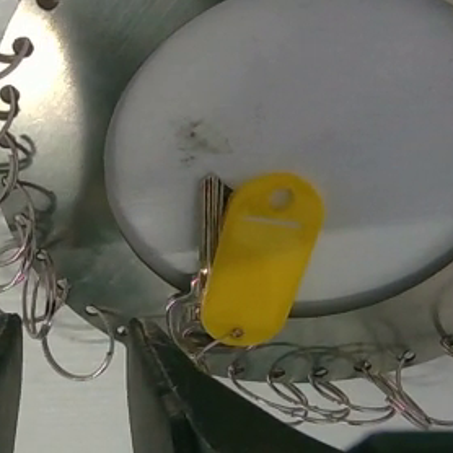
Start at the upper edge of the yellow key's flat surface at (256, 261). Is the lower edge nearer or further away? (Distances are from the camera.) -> further away
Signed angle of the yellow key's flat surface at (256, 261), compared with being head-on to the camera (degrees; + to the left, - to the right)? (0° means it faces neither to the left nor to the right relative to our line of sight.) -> -9
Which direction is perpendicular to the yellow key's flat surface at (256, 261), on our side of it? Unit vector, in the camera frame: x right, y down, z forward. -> x=0.10, y=0.48, z=-0.87
